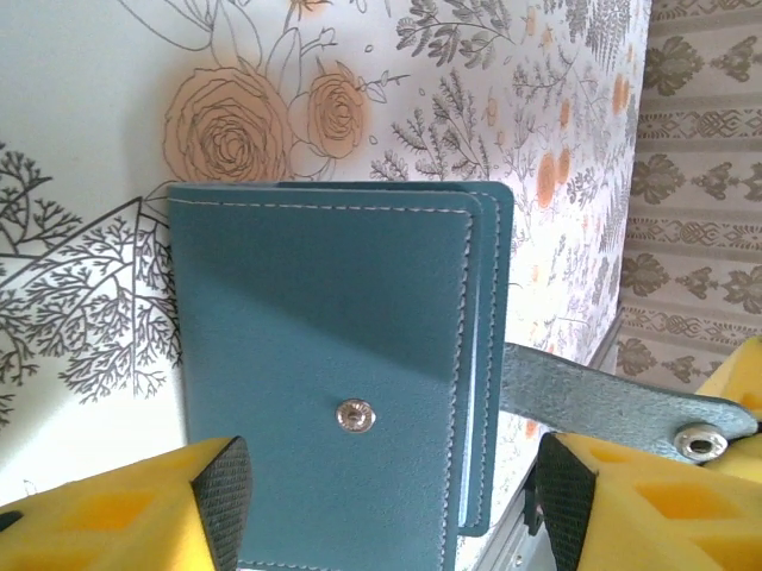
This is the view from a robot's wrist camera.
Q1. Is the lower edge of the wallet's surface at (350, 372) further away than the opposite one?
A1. yes

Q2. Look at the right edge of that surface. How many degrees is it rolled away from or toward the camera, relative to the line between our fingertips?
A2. toward by 7°

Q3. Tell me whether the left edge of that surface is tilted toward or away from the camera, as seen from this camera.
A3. away

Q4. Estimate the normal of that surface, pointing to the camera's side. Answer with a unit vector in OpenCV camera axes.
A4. (-0.14, 0.26, -0.96)

